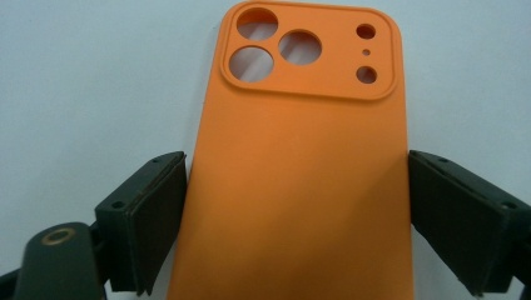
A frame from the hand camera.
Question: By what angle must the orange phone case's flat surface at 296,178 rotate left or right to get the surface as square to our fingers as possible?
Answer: Turn it 1° right

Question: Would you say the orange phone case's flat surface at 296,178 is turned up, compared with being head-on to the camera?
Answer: Yes

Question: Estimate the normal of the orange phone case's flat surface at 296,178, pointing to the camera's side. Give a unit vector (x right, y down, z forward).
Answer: [-0.01, -0.29, -0.96]

